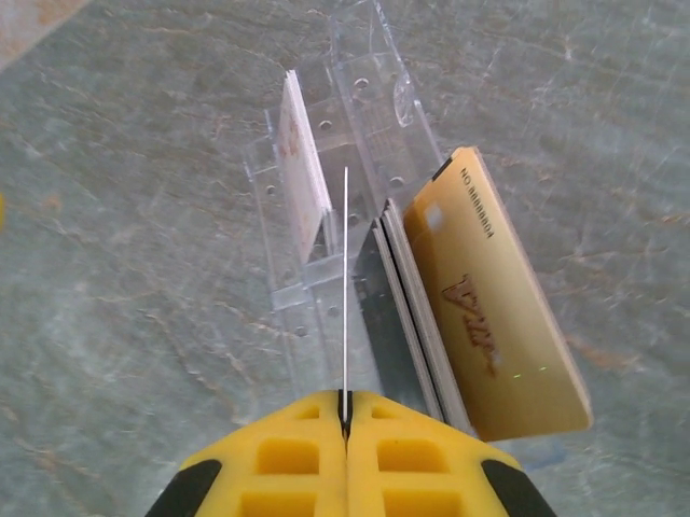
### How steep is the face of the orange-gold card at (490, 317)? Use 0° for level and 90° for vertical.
57°

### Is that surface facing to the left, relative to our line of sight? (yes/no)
yes

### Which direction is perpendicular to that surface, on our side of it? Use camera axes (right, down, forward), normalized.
[-0.91, 0.06, -0.42]

